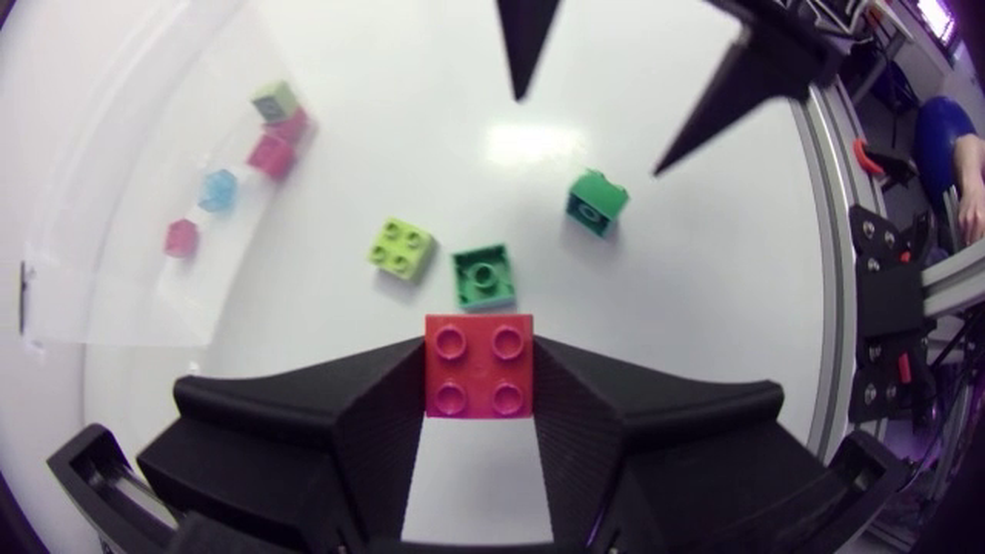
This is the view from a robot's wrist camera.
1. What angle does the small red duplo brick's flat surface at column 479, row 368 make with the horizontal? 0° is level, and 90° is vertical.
10°
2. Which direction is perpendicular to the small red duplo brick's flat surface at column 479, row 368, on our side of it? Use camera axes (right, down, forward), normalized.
[0.02, -0.11, -0.99]
